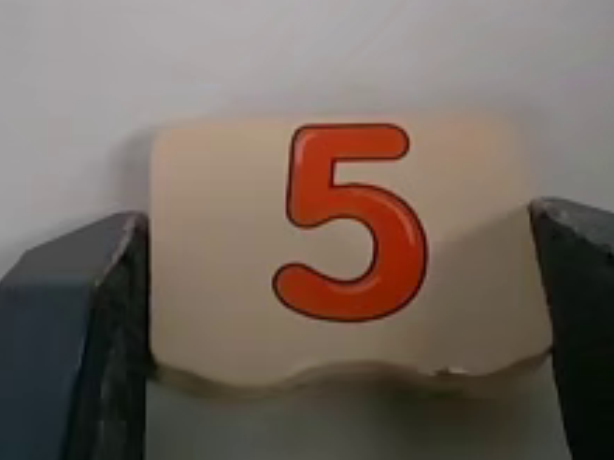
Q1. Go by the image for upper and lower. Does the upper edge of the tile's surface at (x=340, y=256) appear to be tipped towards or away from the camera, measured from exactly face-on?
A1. Away from the camera.

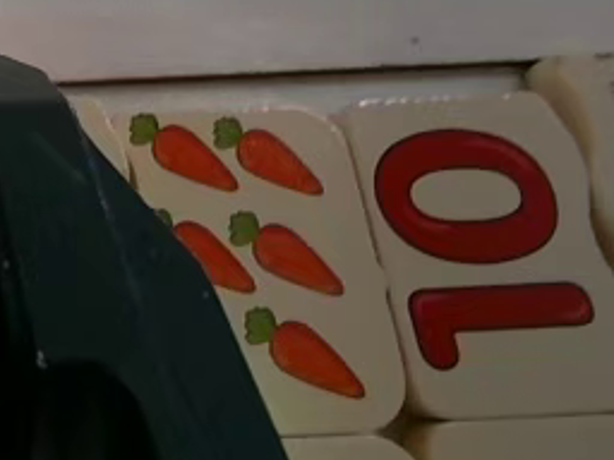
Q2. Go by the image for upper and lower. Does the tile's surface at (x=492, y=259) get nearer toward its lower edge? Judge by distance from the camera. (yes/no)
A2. Yes.

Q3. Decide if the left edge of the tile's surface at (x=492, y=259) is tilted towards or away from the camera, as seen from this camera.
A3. Towards the camera.

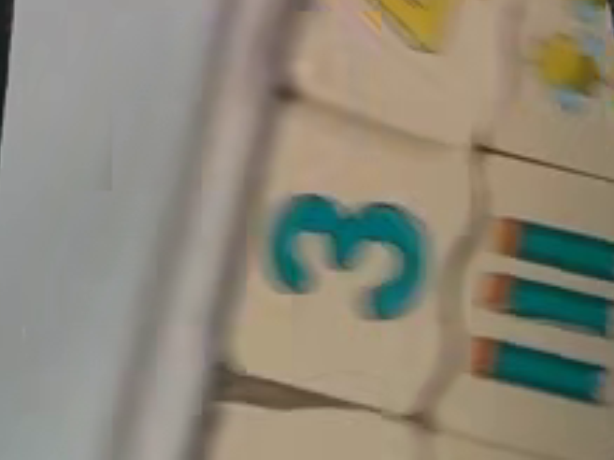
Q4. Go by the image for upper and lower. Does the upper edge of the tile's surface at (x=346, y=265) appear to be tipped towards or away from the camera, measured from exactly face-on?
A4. Towards the camera.

